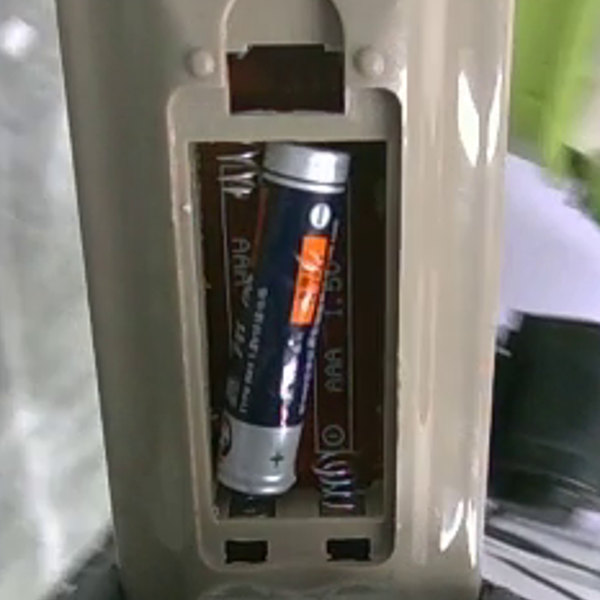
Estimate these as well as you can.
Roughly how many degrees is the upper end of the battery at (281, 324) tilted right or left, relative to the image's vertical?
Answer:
Right by 11°
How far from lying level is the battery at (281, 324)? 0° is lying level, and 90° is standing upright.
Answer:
0°
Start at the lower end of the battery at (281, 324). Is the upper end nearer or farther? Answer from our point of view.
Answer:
Nearer
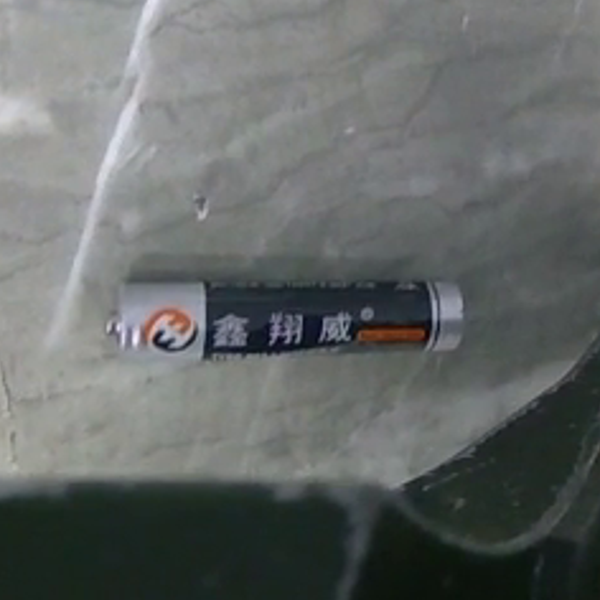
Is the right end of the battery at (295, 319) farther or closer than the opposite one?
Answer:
Farther
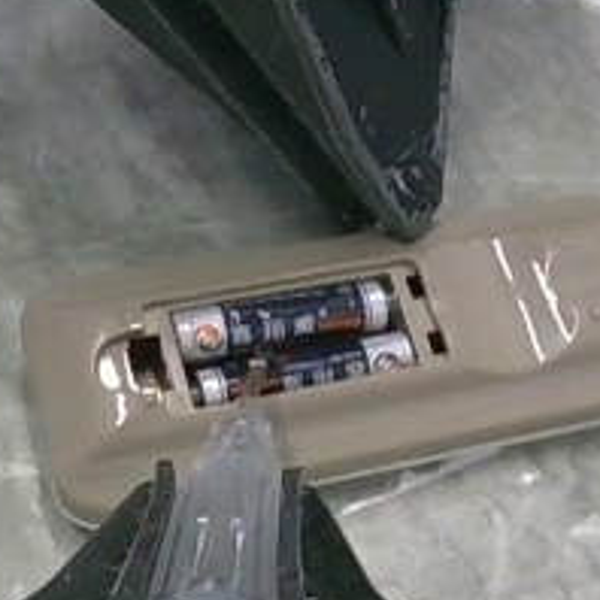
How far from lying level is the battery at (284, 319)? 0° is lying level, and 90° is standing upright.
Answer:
1°
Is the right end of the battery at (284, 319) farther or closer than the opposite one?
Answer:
Farther
